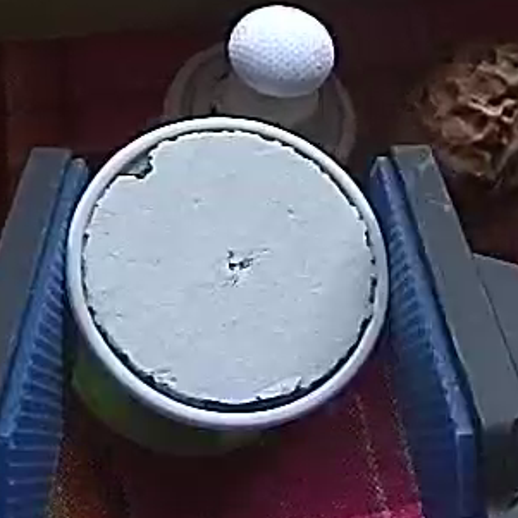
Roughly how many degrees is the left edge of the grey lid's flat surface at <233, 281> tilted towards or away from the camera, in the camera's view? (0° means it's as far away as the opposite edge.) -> 7° towards
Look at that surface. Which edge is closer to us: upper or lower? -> lower
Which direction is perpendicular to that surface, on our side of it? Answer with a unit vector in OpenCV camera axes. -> (0.14, -0.28, -0.95)
